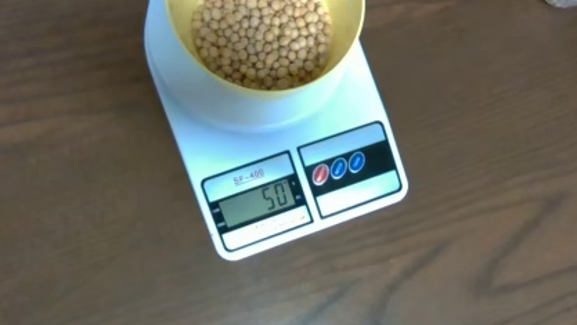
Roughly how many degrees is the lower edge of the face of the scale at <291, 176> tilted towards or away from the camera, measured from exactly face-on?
towards the camera by 6 degrees

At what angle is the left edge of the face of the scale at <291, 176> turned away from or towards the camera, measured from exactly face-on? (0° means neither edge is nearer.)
towards the camera by 7 degrees

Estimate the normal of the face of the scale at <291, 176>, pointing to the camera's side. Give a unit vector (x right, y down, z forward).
[0.12, -0.12, -0.98]

